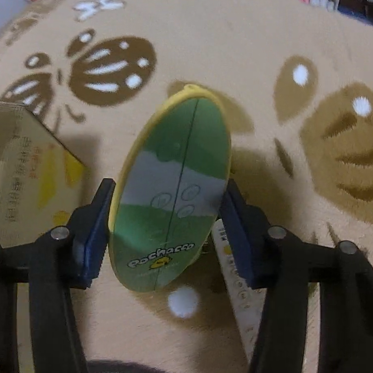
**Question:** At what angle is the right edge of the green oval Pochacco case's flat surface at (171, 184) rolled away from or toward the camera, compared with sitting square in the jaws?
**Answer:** away by 26 degrees

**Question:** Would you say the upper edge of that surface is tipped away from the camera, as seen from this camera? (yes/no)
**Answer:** no

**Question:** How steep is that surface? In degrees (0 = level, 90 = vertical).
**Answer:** 66 degrees

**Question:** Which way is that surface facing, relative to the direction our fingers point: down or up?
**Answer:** down

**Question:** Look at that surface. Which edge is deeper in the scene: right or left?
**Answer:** right

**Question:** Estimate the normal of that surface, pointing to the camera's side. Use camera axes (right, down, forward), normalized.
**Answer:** (0.50, 0.55, -0.67)

